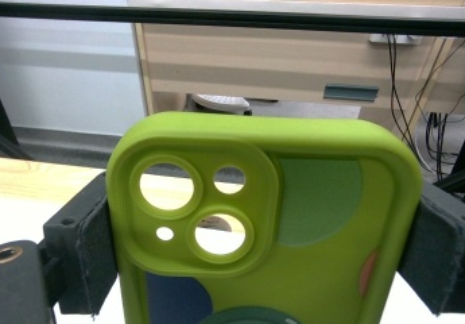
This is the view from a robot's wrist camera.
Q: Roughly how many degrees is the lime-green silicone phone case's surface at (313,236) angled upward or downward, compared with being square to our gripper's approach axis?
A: 4 deg downward
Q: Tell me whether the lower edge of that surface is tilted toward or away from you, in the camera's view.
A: away from me
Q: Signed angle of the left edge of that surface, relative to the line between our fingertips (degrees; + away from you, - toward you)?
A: 0
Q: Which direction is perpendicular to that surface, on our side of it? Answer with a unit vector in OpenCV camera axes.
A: (0.03, 0.36, -0.93)
